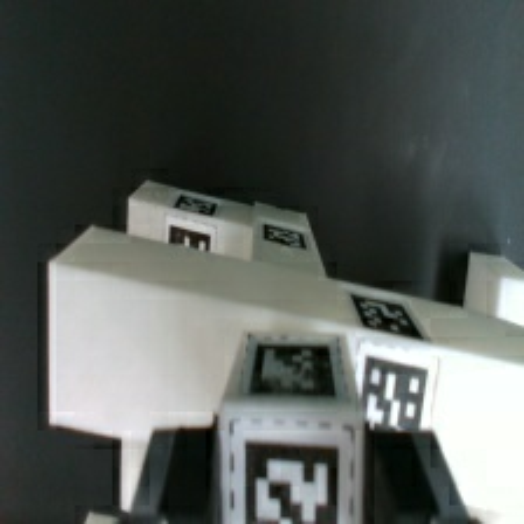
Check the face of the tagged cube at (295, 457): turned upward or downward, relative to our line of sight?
downward
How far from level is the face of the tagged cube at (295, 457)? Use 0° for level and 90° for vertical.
4°
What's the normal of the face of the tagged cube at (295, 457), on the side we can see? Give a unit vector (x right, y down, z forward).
(-0.03, 0.20, -0.98)
